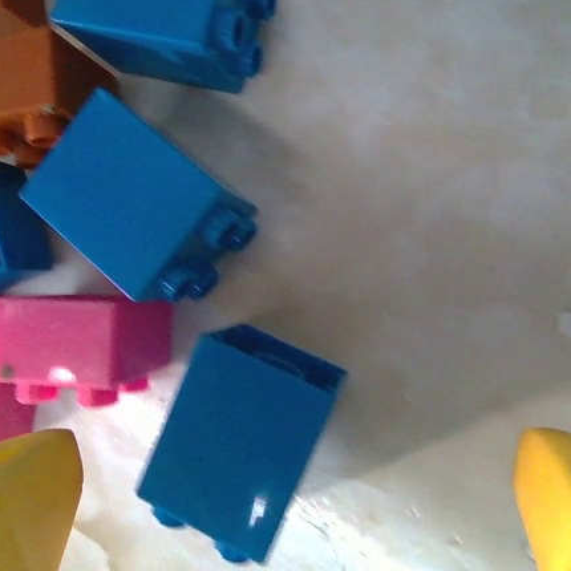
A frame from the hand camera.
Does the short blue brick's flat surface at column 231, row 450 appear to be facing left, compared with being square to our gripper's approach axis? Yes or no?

Yes

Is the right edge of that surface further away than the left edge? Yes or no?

No

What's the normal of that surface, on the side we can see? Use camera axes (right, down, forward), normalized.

x=-0.18, y=0.01, z=-0.98

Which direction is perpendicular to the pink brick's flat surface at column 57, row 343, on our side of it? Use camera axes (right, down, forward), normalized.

x=-0.21, y=-0.01, z=-0.98

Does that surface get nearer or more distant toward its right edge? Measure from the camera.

Nearer

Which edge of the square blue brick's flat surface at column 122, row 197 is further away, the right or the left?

Left

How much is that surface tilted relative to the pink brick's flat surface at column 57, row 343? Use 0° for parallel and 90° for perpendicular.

1°

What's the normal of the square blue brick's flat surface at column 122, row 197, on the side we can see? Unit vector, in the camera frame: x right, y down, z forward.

x=-0.19, y=0.00, z=-0.98

